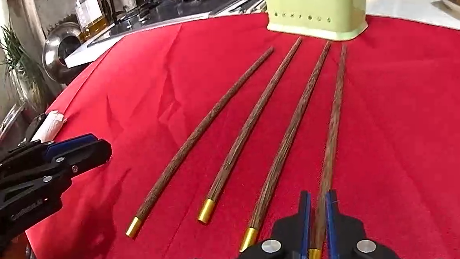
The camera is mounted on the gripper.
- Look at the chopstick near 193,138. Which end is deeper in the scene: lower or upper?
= The upper end
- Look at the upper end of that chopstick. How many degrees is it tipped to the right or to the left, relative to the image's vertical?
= 37 deg to the right
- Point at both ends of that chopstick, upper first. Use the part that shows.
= 273,48 and 129,237
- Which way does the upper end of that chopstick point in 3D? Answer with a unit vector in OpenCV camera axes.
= x=0.50, y=-0.68, z=0.53
